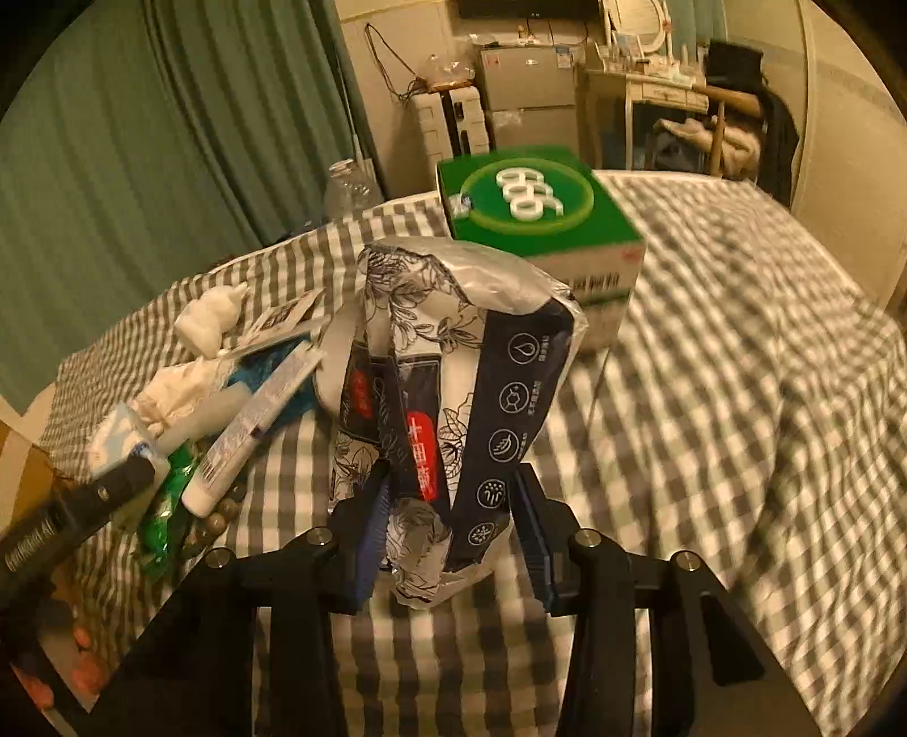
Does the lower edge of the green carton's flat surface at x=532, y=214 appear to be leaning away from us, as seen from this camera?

no

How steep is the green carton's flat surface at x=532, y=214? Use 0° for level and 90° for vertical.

7 degrees

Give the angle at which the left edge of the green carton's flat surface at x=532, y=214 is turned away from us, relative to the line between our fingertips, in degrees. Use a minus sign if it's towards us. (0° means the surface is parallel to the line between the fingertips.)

10

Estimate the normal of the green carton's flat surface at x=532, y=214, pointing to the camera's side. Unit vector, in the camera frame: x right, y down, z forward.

(-0.16, -0.46, -0.87)

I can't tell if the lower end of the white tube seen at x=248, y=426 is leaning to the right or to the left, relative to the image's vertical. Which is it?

to the left

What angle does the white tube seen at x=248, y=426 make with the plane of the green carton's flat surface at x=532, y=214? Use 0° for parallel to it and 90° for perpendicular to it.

5 degrees

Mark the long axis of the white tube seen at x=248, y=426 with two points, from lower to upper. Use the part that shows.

x=190, y=512 and x=315, y=343

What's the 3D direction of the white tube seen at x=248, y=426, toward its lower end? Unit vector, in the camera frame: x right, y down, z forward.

(-0.53, 0.75, -0.40)

